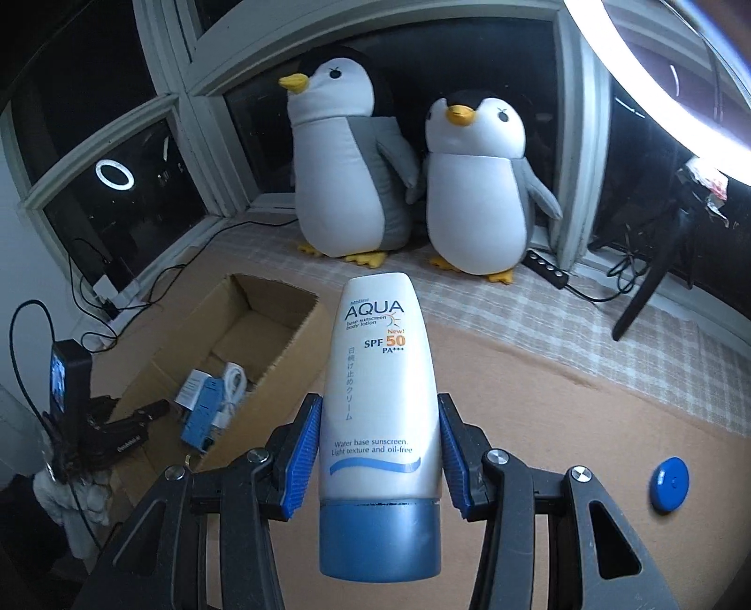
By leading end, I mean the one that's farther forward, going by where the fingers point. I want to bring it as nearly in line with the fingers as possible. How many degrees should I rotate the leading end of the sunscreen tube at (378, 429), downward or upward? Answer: Turn it 38° downward.
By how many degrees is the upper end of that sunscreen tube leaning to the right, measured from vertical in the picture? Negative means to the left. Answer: 3
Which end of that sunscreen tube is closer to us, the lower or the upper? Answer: The lower end.
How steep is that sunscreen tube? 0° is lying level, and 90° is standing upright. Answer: 3°.
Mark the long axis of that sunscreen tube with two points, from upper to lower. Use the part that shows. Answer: (384, 272) and (370, 582)
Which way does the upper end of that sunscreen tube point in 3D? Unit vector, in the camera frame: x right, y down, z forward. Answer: [0.05, -0.75, 0.66]
